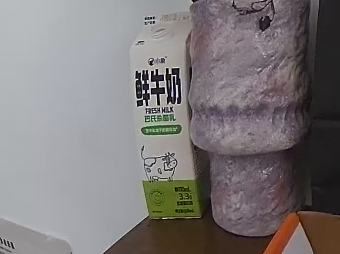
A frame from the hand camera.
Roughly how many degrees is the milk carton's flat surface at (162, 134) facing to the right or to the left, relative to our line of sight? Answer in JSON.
{"direction": "left", "degrees": 22}
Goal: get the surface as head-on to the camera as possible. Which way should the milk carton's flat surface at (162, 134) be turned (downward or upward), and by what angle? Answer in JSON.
{"turn": "up", "degrees": 14}
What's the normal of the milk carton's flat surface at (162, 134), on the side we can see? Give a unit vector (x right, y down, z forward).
(-0.35, 0.21, -0.91)
